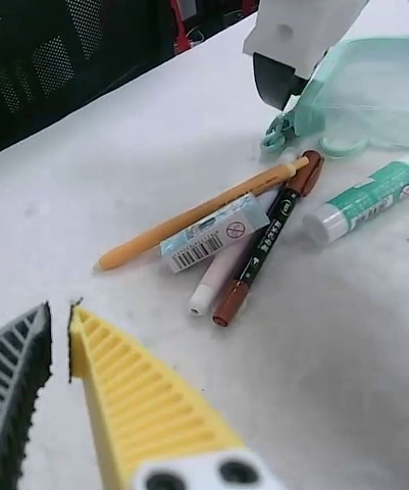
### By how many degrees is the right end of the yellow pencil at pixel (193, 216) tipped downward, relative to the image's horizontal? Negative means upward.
-27

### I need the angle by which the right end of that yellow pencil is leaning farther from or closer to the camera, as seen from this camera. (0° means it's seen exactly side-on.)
6 degrees farther

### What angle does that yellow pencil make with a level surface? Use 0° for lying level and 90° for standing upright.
7 degrees

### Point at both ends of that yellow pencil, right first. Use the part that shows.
(306, 157) and (93, 267)

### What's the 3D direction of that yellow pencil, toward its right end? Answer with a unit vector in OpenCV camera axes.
(0.88, -0.46, 0.08)

